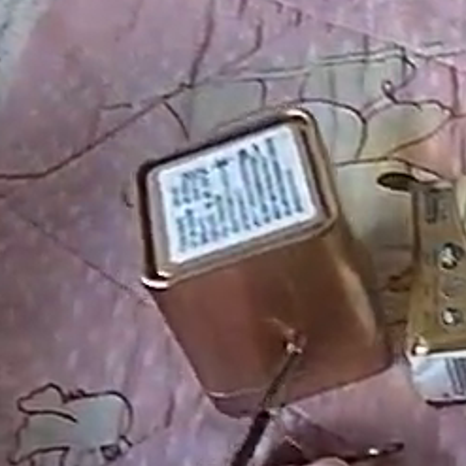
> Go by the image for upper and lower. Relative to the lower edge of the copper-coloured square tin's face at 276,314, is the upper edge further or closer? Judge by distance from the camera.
Closer.
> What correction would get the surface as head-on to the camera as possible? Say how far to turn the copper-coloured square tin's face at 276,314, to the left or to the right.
Turn it to the left by 9 deg.
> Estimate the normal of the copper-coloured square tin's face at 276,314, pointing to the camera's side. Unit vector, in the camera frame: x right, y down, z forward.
[0.09, 0.61, -0.78]
